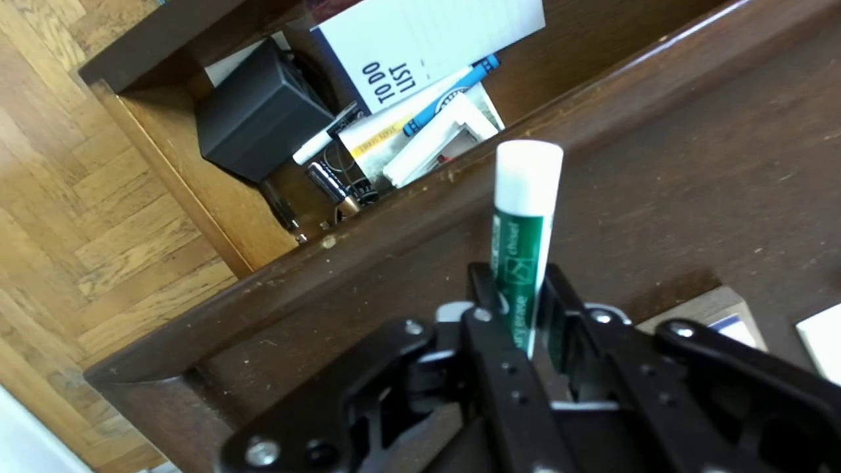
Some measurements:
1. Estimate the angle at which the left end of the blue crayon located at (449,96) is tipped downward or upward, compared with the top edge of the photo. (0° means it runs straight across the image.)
40° down
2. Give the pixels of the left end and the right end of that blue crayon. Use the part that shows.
(404,133) and (496,57)
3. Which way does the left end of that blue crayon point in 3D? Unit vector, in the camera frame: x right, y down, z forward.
x=-0.77, y=0.58, z=0.26
